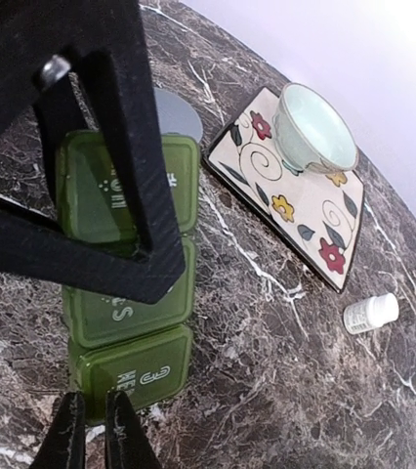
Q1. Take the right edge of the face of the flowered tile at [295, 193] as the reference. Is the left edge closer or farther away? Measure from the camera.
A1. Closer.

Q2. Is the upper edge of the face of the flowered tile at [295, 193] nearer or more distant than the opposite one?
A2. More distant.

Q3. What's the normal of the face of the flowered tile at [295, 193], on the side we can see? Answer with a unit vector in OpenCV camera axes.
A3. x=0.50, y=-0.39, z=-0.77

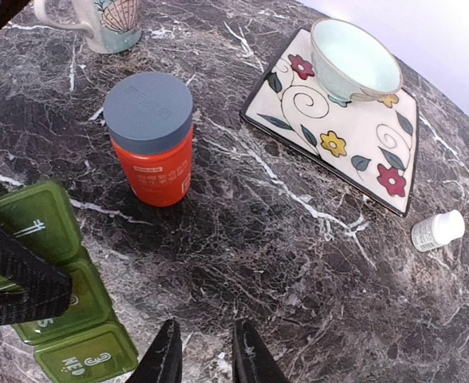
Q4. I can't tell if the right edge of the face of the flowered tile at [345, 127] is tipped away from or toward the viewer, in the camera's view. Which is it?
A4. Away from the viewer.

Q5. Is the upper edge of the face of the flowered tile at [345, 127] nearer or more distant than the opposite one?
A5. More distant.

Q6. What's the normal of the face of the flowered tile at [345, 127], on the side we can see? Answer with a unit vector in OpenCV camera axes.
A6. x=0.19, y=-0.37, z=-0.91

